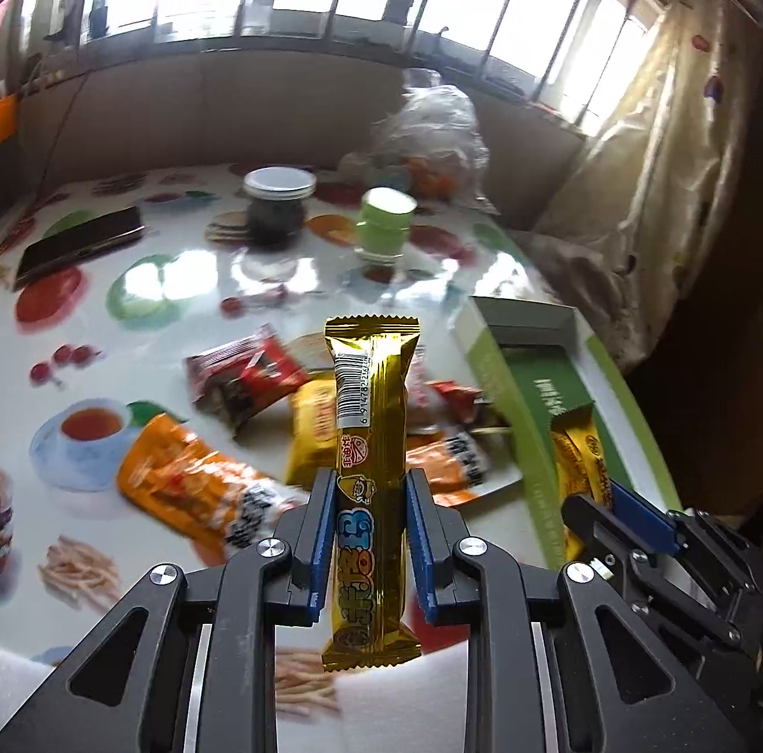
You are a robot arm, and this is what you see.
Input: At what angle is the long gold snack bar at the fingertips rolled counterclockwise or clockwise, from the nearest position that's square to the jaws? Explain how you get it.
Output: Ends: upper (369, 314); lower (366, 672)
Axis, lower to upper (right, down, forward): [0.00, -0.95, 0.31]
Fingers: [-0.05, -0.23, 0.97]
Result: 0 degrees
